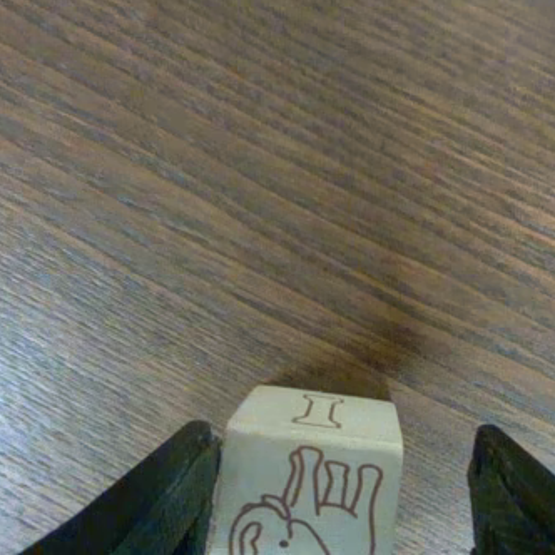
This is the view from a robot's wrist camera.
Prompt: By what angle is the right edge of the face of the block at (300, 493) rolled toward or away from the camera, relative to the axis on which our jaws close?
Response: 0°.

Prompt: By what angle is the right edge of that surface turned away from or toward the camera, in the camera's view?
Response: 5° toward the camera.

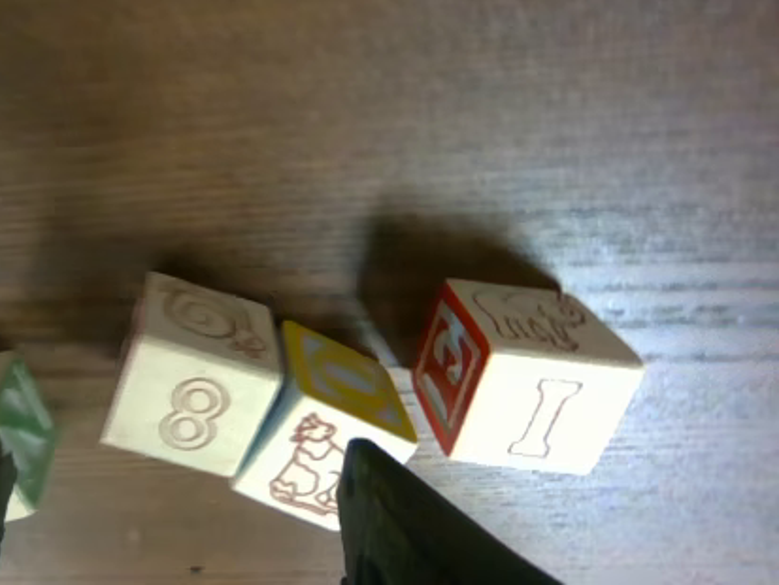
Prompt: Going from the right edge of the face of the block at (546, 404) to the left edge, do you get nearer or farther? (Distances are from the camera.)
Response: Nearer.

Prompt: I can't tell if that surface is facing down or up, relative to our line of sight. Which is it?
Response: Down.

